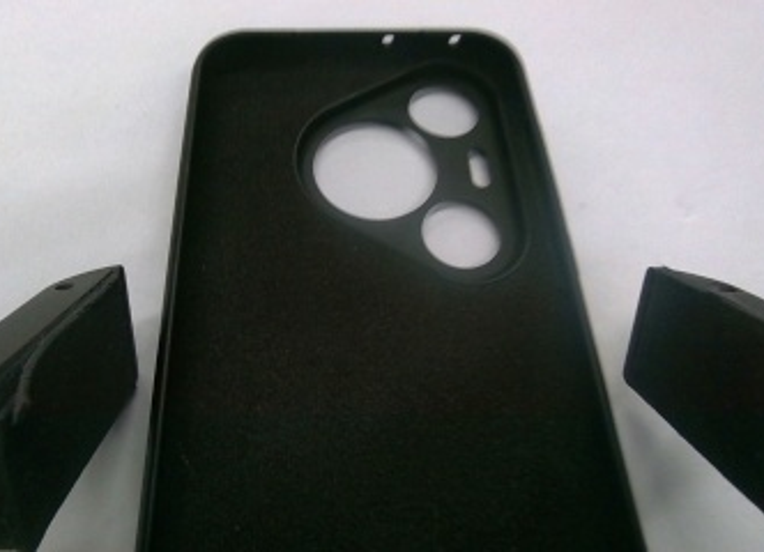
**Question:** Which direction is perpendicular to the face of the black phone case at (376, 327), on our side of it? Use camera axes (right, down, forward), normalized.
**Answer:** [0.12, -0.42, -0.90]

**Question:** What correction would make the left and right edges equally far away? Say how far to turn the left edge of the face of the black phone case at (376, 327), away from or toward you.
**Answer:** Turn it away from me by 7°

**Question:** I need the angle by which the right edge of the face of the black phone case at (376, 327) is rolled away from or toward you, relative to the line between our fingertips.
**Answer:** Away by 1°

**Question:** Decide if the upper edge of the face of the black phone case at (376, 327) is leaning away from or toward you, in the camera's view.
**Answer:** Away

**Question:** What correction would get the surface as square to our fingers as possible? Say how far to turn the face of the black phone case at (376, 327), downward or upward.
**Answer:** Turn it down by 42°

